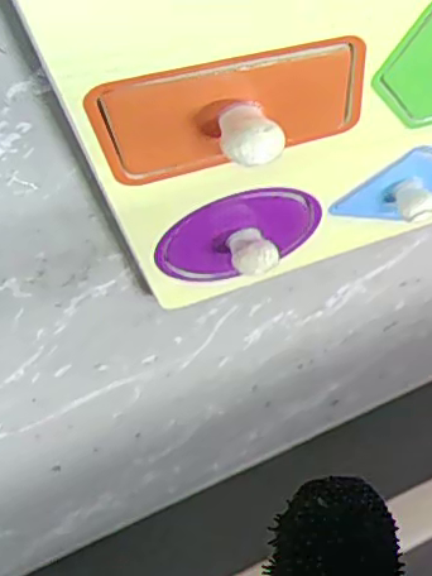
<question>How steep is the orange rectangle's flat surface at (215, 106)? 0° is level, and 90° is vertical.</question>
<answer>1°</answer>
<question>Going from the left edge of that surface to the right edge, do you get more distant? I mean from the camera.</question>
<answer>yes</answer>
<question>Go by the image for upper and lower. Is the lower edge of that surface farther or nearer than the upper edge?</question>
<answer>farther</answer>
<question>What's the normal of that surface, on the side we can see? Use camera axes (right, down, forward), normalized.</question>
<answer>(0.40, 0.81, -0.42)</answer>
